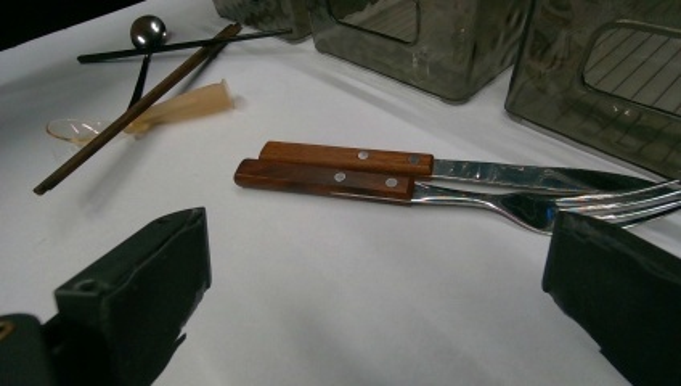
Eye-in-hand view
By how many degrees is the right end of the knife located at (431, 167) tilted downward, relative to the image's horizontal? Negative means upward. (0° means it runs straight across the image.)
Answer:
6
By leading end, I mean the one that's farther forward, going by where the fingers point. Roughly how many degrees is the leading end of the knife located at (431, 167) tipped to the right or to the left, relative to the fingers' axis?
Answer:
74 deg left
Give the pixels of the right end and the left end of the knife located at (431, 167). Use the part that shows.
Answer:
(652, 190) and (259, 149)
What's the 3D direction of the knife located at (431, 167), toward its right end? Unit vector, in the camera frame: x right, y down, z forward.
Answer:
x=0.96, y=0.13, z=-0.24
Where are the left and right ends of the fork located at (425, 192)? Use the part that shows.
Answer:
(235, 169) and (678, 223)
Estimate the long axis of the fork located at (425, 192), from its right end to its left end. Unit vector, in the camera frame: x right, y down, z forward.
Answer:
x=-0.96, y=-0.12, z=0.24
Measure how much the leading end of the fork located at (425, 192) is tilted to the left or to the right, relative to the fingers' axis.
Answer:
74 deg left
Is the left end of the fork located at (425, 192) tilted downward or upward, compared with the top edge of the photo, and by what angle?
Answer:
7 deg up
